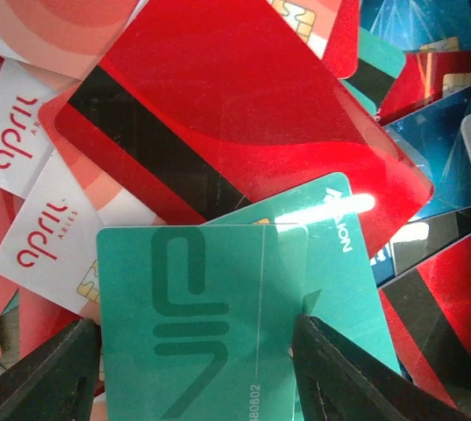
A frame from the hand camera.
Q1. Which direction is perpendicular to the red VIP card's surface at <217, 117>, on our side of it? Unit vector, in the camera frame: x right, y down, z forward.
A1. (0.19, 0.15, -0.97)

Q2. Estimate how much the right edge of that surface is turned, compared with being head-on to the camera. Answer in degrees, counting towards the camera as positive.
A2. -8

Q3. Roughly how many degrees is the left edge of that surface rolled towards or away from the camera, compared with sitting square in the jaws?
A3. 4° towards

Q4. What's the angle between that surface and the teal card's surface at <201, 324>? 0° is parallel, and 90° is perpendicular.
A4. 3°

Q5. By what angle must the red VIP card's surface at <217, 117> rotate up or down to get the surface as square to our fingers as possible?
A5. turn it 16° down

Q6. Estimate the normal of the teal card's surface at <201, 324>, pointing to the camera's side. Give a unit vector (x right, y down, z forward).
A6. (0.19, 0.21, -0.96)

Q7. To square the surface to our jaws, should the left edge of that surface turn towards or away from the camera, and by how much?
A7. turn it 4° away from the camera

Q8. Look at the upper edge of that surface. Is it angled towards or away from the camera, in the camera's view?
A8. towards

